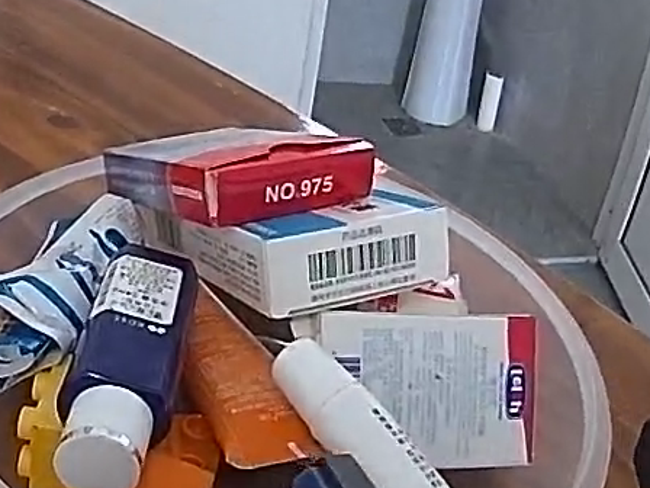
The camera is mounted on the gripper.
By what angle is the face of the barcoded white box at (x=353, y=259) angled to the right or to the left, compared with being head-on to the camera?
right by 31 deg

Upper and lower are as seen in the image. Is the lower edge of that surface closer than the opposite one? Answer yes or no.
no

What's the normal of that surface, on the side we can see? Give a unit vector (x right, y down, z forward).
[0.48, 0.16, -0.86]

